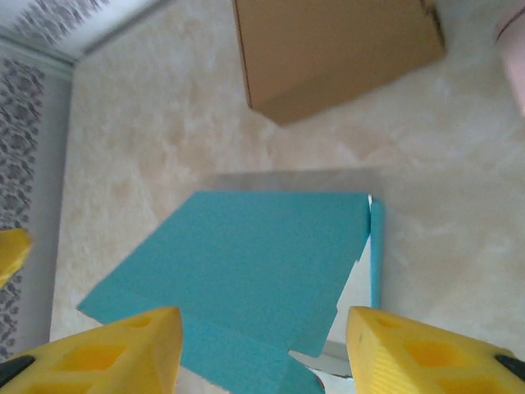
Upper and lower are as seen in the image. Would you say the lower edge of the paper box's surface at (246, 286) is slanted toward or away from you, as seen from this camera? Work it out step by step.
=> Normal (right, down, forward): [-0.33, -0.81, -0.49]
Result: Toward me
